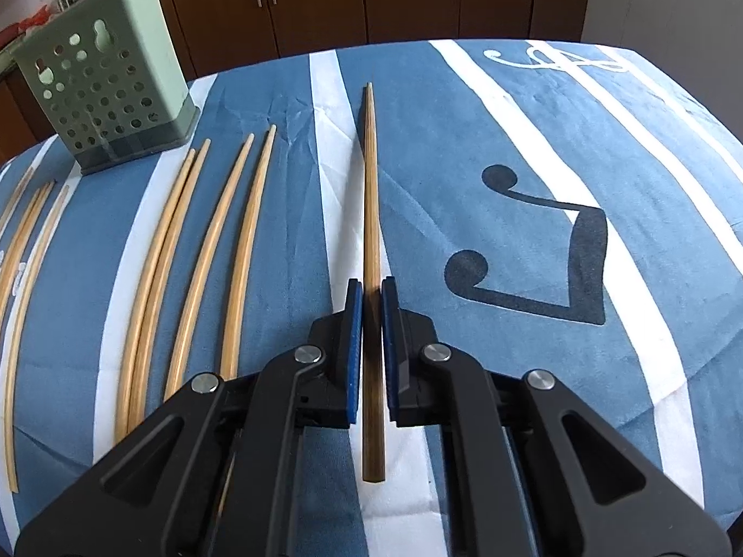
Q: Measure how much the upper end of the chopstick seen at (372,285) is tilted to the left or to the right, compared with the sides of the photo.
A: to the left by 1°
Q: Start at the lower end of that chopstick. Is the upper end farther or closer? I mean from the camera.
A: farther
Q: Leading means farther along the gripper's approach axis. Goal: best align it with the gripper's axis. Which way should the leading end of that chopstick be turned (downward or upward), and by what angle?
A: turn it downward by 31°
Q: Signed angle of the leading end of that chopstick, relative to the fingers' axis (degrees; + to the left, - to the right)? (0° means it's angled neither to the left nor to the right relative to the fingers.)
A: 1
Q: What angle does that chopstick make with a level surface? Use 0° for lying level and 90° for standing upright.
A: 2°
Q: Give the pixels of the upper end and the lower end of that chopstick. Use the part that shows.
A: (369,83) and (375,483)
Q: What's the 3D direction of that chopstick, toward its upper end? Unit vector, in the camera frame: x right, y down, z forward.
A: [-0.01, -0.85, 0.52]
